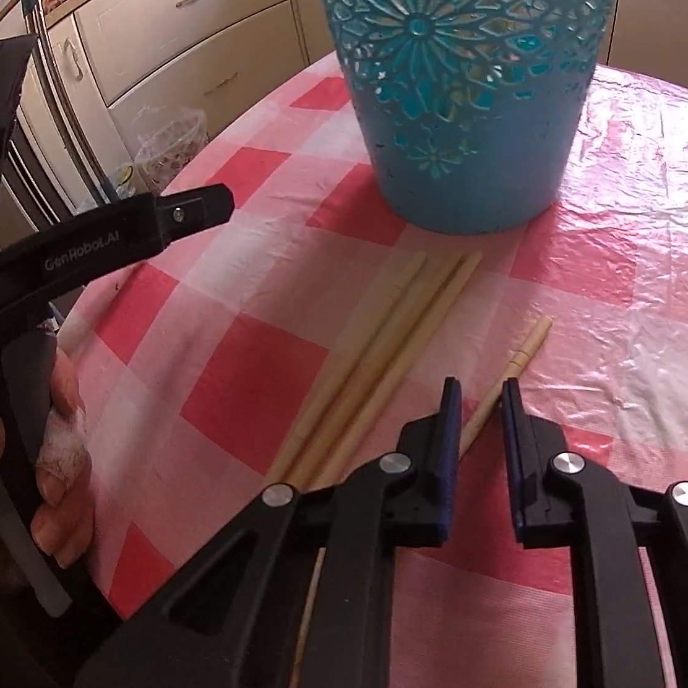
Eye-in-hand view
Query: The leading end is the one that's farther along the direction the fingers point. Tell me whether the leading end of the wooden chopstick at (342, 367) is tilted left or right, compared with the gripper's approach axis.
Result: right
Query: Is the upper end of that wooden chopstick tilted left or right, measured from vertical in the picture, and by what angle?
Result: 34° right
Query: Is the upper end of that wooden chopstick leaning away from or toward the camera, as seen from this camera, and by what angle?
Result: 15° away
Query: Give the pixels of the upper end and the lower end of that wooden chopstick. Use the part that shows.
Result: (424, 252) and (268, 484)
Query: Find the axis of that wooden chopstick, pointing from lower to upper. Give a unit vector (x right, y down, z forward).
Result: [0.56, -0.78, 0.27]
